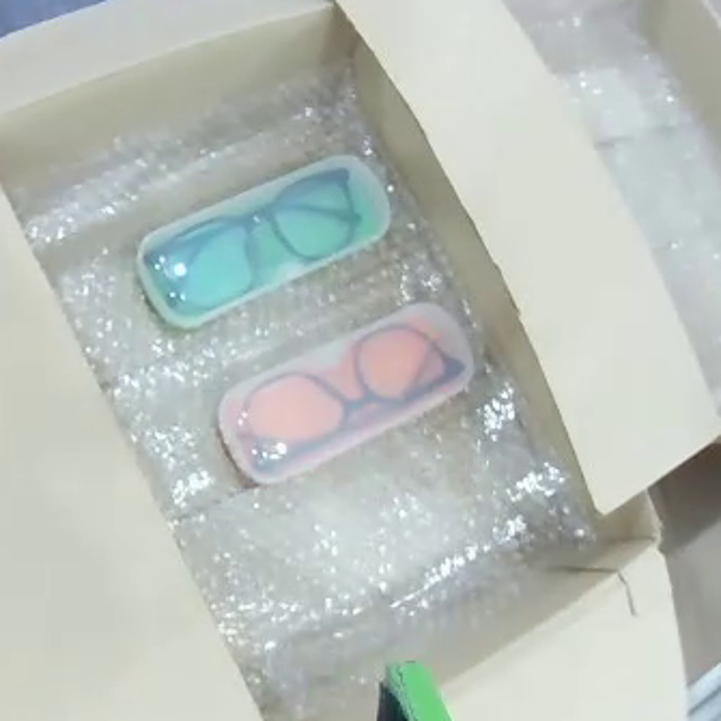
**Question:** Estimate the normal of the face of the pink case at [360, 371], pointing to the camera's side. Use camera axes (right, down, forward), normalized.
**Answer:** x=0.31, y=-0.12, z=-0.94

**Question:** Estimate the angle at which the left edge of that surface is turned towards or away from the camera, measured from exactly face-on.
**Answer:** 18° towards

